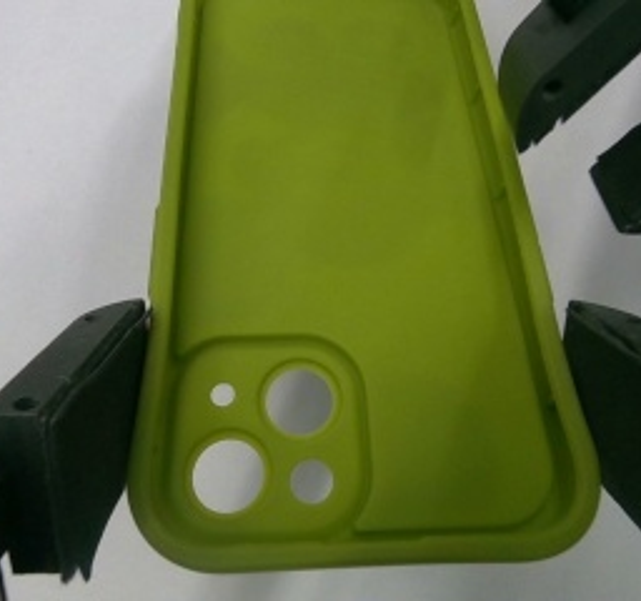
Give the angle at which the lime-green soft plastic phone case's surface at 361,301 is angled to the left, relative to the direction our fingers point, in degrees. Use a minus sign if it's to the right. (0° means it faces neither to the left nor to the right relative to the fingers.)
-1

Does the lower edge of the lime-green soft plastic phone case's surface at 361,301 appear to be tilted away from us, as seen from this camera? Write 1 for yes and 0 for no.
0

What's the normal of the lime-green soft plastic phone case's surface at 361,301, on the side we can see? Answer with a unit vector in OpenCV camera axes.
[0.05, -0.41, -0.91]

